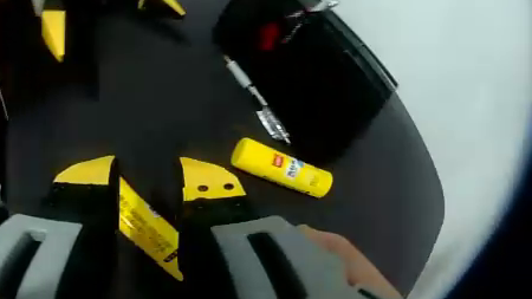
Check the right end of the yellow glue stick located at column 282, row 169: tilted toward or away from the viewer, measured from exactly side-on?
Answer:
away
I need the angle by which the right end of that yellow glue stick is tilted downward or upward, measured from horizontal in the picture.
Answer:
down by 22°
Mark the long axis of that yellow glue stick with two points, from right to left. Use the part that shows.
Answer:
column 330, row 187 and column 234, row 149
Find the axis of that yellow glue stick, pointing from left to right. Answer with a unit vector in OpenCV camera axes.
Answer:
(0.84, 0.39, 0.37)
